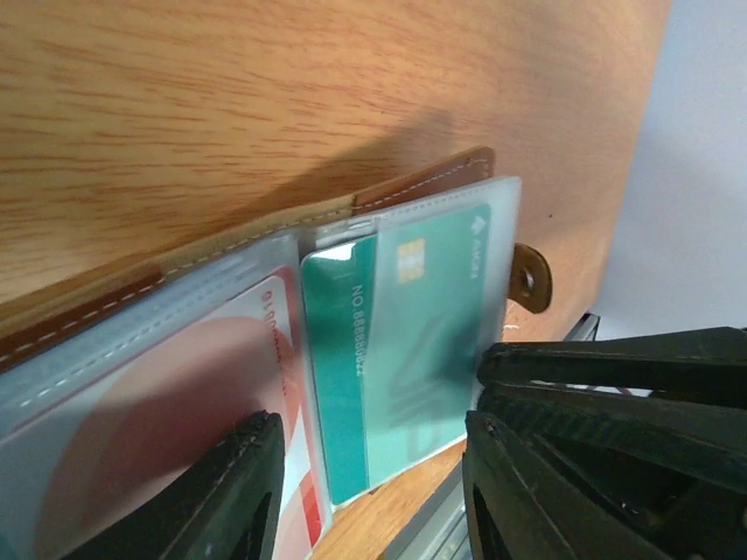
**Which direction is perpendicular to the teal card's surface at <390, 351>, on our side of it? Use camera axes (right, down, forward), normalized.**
[0.53, 0.42, -0.74]

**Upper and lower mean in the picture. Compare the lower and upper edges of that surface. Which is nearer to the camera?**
upper

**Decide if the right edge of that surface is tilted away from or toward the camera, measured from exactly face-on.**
away

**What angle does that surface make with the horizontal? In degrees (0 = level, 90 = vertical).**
22 deg

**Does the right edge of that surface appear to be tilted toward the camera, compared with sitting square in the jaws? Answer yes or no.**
no

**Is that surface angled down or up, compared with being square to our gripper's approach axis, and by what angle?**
3 deg down

